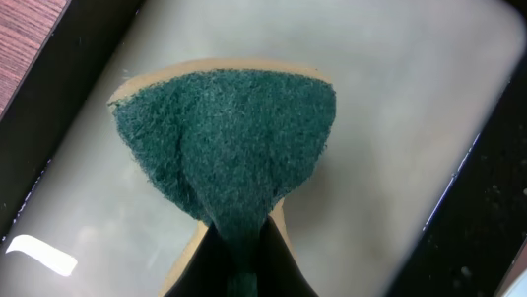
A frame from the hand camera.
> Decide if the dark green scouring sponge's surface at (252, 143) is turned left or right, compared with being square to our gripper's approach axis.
right
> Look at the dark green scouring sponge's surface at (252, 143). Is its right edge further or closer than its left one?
further
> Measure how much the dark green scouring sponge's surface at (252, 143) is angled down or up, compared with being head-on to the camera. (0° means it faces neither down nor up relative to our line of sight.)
down by 4 degrees
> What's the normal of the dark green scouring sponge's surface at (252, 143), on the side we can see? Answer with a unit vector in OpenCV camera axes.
x=0.27, y=0.08, z=-0.96
